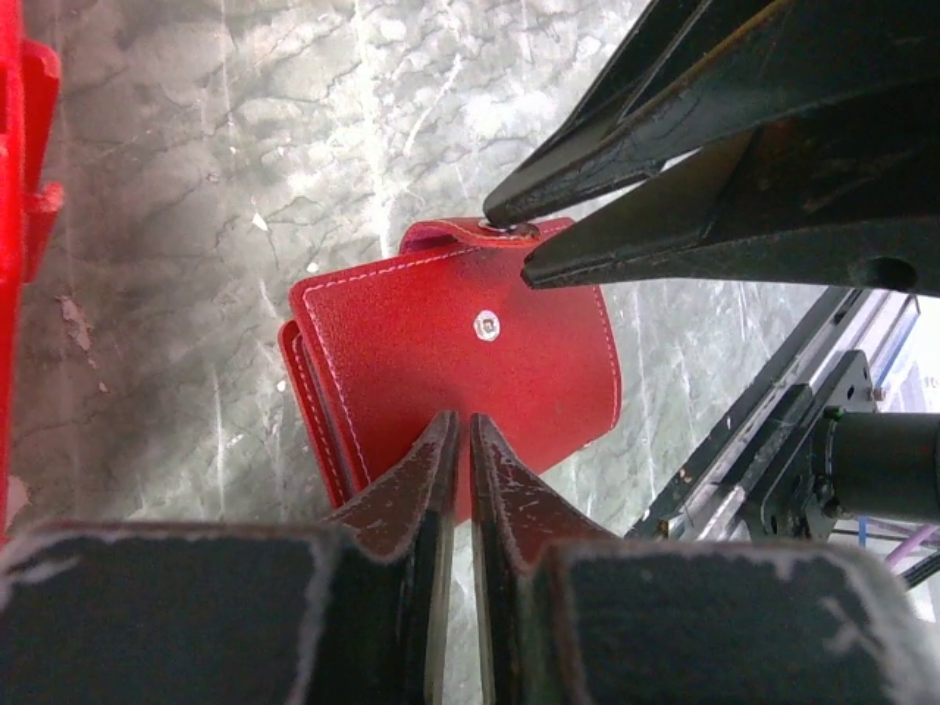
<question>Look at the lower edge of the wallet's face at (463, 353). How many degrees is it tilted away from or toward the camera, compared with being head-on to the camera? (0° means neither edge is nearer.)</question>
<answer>toward the camera by 4 degrees</answer>
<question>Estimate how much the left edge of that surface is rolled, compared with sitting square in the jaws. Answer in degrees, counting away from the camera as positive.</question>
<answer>-39</answer>
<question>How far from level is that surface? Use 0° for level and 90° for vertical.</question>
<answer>2 degrees</answer>
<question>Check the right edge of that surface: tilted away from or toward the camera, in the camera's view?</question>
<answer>away from the camera</answer>
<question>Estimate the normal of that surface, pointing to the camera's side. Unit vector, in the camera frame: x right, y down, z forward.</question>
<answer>x=0.61, y=-0.06, z=-0.79</answer>
